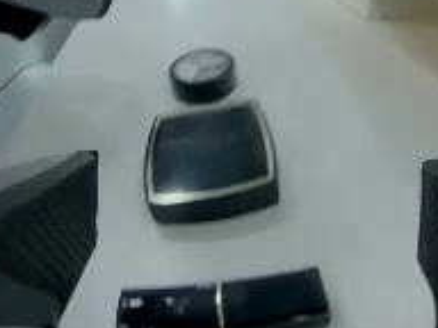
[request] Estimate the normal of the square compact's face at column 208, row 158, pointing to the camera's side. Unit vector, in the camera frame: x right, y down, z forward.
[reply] (-0.16, -0.64, -0.75)
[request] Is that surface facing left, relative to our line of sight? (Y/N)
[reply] Y
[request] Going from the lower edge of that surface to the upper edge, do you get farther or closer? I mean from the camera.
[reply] farther
